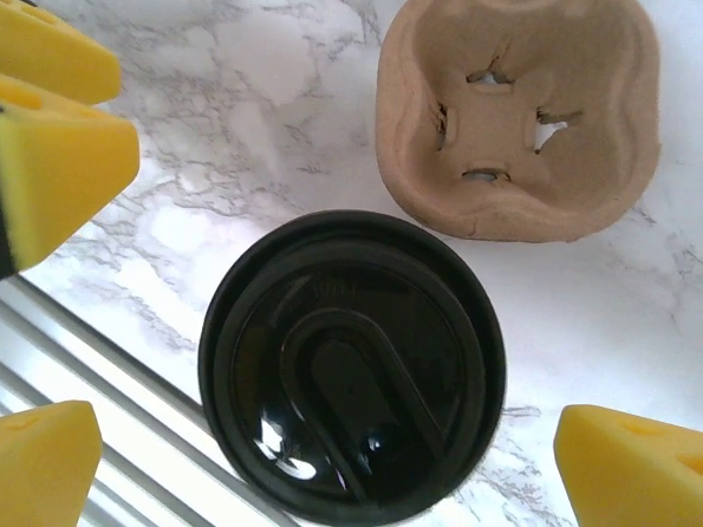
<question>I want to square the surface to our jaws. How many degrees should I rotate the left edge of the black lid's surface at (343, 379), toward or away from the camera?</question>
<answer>turn it 4 degrees toward the camera</answer>
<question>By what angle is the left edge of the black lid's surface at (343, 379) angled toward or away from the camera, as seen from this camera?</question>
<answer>3 degrees away from the camera</answer>
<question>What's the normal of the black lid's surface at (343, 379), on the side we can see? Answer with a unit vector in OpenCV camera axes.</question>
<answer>(-0.03, 0.00, -1.00)</answer>
